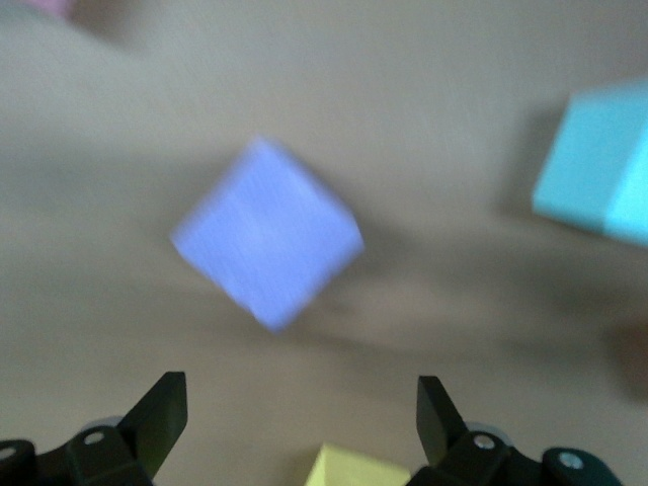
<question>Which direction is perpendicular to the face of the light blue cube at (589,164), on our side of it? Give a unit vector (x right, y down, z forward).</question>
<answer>(-0.96, -0.28, -0.01)</answer>
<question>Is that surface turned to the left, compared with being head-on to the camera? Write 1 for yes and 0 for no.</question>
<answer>1</answer>
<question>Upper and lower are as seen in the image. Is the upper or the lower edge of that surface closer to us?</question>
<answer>Lower.</answer>
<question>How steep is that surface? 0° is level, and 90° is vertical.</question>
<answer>87°.</answer>
